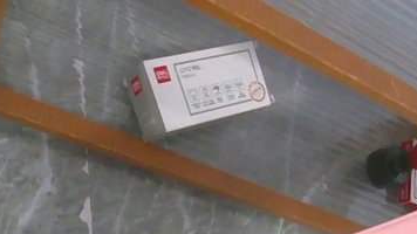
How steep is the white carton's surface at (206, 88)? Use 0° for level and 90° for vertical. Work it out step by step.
Normal (right, down, forward): (0.56, -0.31, -0.77)
Up: (0.56, -0.32, -0.77)
Result: 0°
